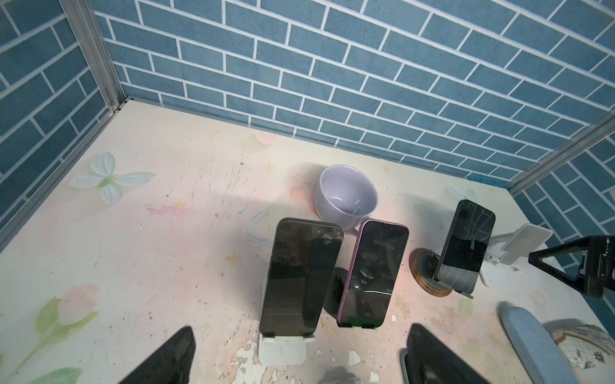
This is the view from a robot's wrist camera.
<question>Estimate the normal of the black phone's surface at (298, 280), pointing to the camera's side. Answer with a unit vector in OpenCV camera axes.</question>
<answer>(0.19, 0.31, -0.93)</answer>
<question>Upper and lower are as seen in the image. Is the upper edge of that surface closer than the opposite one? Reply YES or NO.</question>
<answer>YES</answer>
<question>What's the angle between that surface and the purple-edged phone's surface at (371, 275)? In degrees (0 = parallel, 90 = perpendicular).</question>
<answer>10 degrees</answer>
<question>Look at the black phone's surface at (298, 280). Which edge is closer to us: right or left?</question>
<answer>The left edge</answer>
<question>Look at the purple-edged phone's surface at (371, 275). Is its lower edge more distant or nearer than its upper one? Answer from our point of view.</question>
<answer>More distant</answer>
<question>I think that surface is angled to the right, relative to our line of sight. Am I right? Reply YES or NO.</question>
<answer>YES</answer>
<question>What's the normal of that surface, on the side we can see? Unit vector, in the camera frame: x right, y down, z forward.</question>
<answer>(0.21, 0.14, -0.97)</answer>
